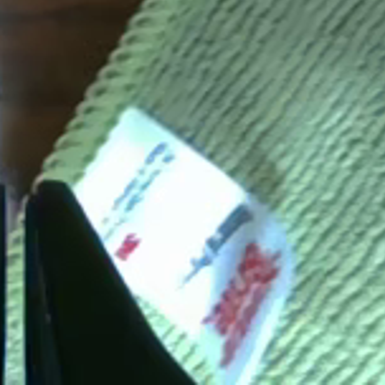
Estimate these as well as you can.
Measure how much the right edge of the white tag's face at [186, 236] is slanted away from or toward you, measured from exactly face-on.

4 degrees away

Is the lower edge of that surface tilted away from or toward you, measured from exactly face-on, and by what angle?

22 degrees away

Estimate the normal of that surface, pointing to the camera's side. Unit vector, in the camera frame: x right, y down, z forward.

[0.08, 0.32, -0.94]

